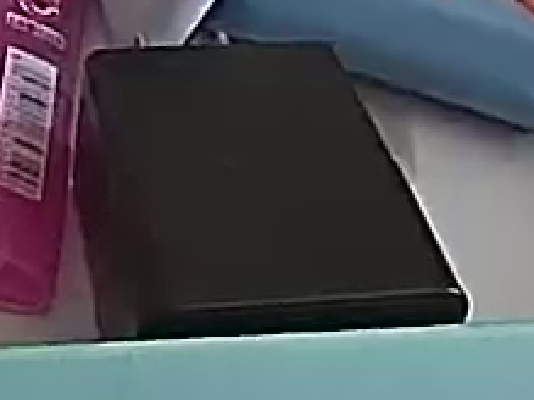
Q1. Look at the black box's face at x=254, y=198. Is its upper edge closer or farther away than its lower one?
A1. farther away

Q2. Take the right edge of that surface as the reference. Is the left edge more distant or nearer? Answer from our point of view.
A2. nearer

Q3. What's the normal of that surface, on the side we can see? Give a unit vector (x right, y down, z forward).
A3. [0.19, -0.73, -0.65]

